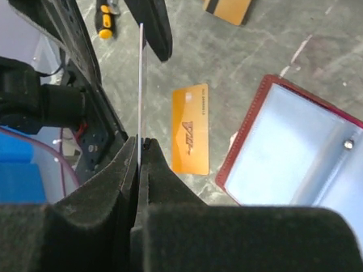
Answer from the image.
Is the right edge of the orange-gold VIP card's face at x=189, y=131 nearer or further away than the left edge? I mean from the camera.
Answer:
Nearer
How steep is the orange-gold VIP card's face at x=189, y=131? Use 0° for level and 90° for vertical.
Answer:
3°
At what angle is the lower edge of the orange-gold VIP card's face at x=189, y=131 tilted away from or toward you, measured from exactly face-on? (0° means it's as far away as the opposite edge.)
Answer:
Toward by 4°
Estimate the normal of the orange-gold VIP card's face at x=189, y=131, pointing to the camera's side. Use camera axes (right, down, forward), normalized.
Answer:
x=-0.76, y=-0.04, z=-0.65
